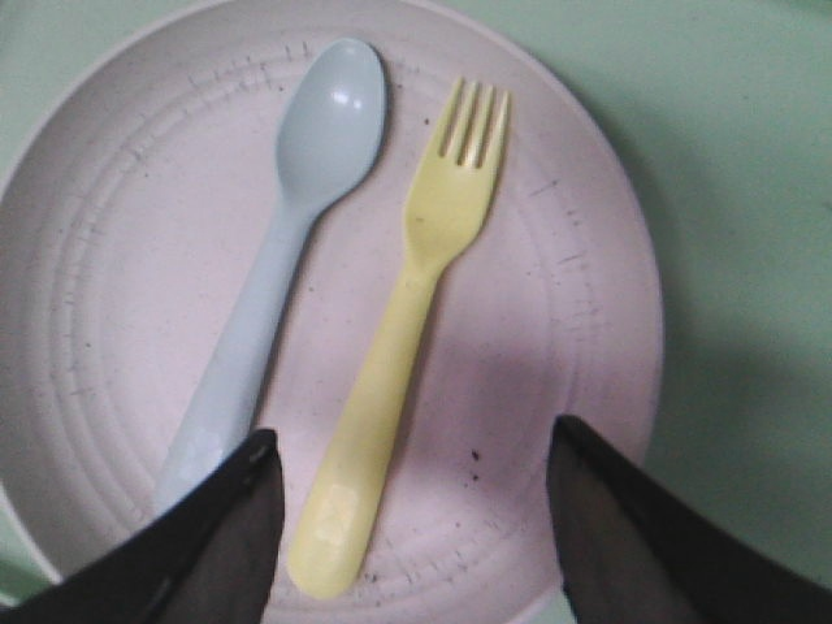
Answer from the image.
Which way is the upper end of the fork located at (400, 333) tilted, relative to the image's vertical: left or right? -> right
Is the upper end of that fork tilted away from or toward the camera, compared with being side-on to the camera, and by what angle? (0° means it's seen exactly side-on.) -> 1 deg away from the camera
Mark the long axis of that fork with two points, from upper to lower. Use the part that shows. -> (488, 85) and (308, 594)
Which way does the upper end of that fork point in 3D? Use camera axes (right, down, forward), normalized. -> x=0.33, y=-0.94, z=0.05
